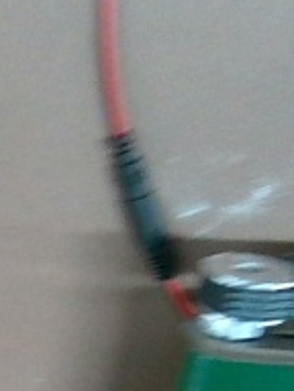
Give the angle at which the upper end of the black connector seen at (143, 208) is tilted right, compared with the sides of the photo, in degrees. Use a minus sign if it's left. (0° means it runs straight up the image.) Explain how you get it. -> Ends: upper (117, 135); lower (168, 279)
Result: -20
